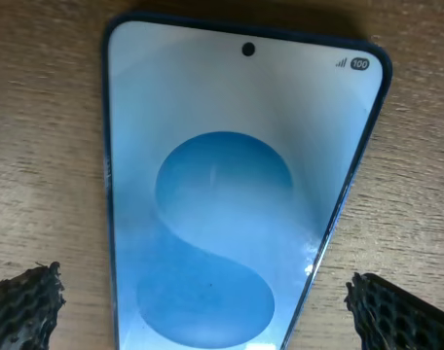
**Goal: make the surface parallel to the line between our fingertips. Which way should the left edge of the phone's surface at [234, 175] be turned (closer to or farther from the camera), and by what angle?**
Turn it 3° closer to the camera.

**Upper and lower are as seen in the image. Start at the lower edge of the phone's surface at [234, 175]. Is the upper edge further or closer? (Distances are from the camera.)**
Closer.

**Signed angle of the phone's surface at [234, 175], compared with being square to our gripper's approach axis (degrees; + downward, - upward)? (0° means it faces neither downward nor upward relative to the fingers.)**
2

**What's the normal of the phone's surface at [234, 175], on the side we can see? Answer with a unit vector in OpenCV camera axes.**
[-0.02, 0.48, -0.88]

